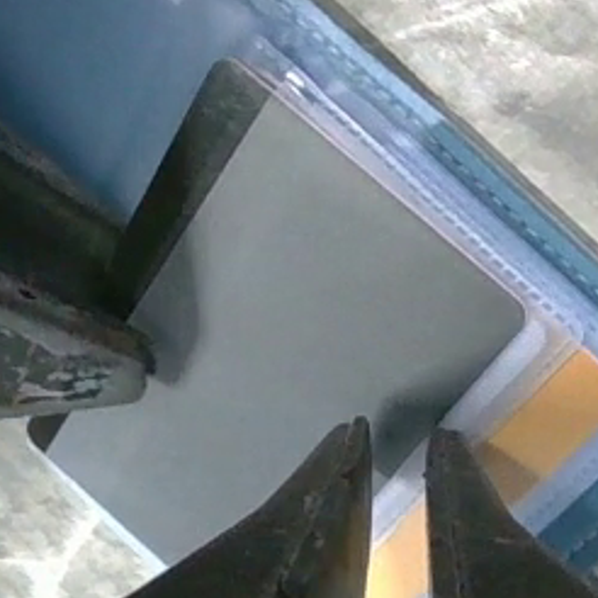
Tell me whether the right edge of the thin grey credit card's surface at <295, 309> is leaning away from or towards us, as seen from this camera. towards
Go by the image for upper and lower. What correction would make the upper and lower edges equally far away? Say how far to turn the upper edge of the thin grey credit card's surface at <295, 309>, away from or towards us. turn it 23 degrees away from us
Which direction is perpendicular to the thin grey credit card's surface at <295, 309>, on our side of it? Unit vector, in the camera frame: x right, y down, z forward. [-0.50, 0.33, -0.80]
